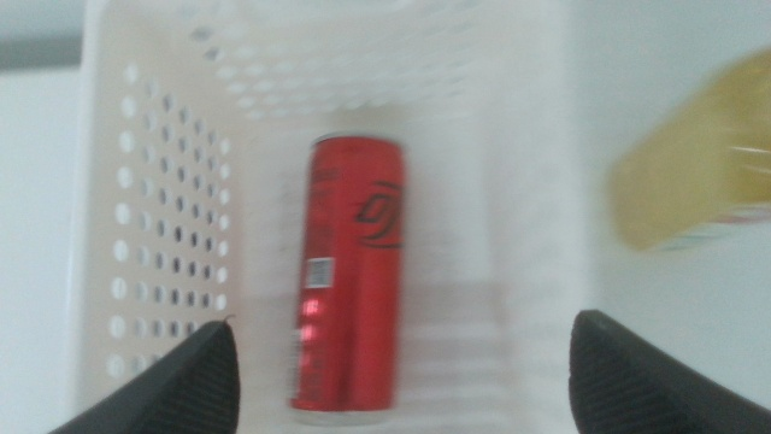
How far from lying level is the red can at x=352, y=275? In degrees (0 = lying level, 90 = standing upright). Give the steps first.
Ends: lower x=339, y=422; upper x=364, y=136
Axis, upper to lower (right, down, forward): [-0.08, 0.98, -0.20]
Up: [-0.13, -0.18, -0.97]
Result: 1°.
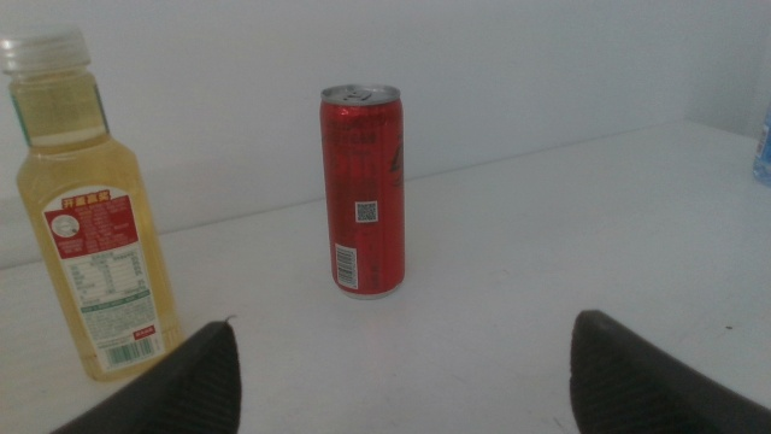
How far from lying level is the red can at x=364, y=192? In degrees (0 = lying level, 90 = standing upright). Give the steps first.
Ends: upper x=361, y=84; lower x=367, y=298
Axis, lower to upper (right, down, forward): [-0.01, -0.90, -0.44]
Up: [-0.06, -0.90, -0.44]
Result: 87°.
